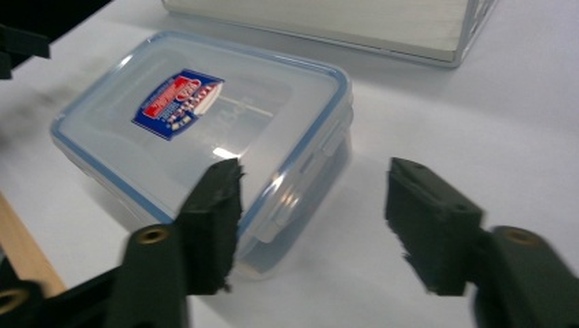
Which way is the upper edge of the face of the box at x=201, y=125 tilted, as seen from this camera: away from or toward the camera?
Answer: Away.
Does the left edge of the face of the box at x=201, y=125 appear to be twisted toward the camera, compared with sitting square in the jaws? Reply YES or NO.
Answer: NO
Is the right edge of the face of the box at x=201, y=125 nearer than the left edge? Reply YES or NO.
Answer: YES
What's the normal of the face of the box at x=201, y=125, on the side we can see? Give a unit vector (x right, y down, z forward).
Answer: (-0.24, -0.52, -0.82)
